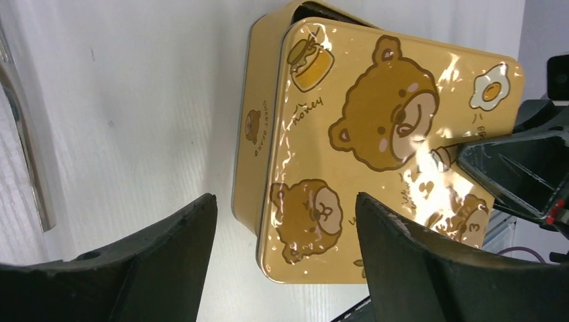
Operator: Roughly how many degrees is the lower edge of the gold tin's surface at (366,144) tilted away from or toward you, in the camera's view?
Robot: 8° away
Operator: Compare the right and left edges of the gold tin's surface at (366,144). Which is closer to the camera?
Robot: left
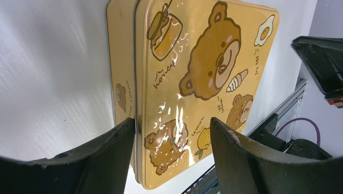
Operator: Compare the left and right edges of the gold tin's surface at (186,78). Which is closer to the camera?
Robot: left
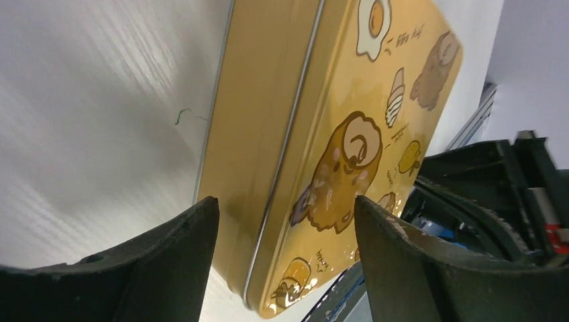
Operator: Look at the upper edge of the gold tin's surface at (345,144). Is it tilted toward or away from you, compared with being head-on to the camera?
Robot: toward
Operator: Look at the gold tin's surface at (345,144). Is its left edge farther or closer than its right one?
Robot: closer
